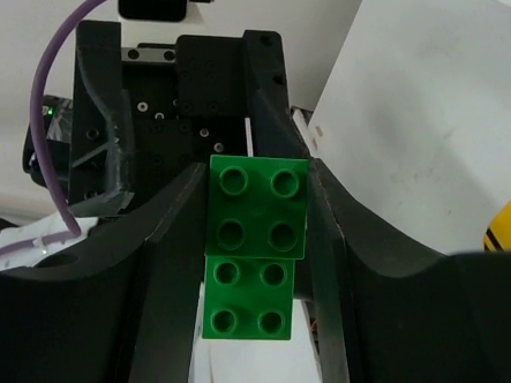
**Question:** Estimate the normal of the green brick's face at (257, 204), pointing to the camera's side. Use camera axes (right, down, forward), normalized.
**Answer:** (0.06, 0.16, -0.99)

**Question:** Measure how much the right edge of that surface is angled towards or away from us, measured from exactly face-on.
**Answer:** 4° away

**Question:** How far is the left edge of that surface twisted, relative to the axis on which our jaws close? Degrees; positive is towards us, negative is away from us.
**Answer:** 6

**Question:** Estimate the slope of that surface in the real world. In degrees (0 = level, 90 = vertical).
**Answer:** 79°

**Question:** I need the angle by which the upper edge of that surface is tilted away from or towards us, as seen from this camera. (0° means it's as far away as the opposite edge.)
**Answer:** 11° towards

